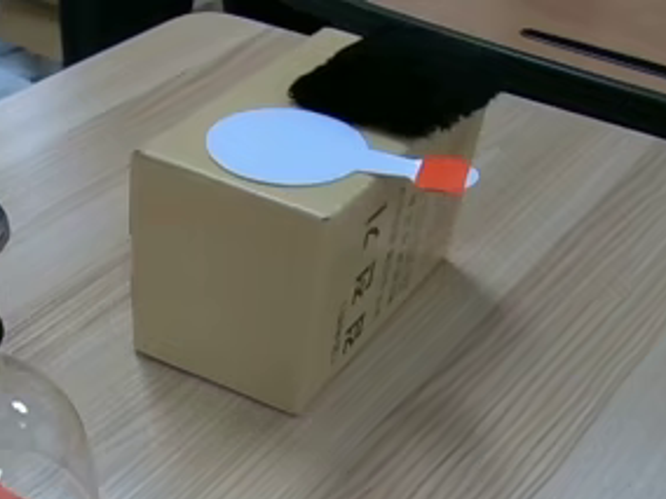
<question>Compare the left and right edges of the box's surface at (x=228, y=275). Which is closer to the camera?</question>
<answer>the right edge</answer>
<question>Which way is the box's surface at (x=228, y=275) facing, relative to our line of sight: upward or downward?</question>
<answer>downward</answer>
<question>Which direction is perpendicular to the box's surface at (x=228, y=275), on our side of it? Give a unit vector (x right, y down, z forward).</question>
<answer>(-0.41, 0.36, -0.84)</answer>
